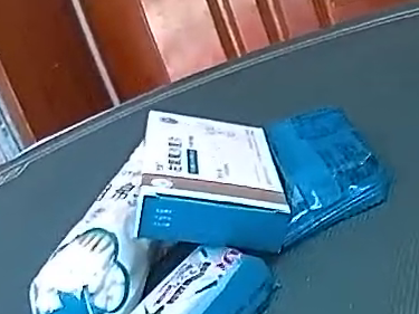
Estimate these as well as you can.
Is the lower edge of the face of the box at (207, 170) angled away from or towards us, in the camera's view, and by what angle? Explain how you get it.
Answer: Normal (right, down, forward): (0.21, -0.91, -0.35)
Result: towards by 68°
